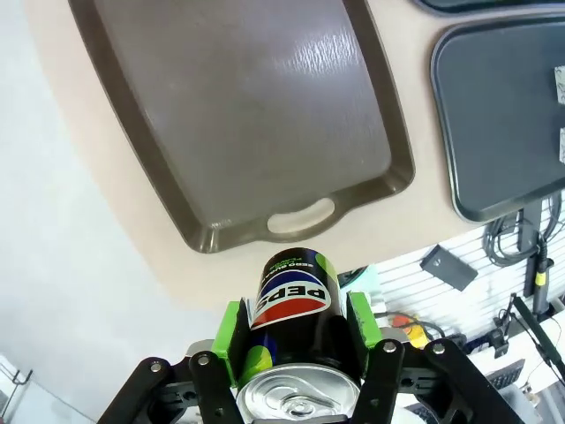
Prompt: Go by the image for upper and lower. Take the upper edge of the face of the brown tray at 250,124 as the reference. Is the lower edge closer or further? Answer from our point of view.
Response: Further.

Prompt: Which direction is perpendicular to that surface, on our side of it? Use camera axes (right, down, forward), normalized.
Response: (0.00, 0.48, -0.88)

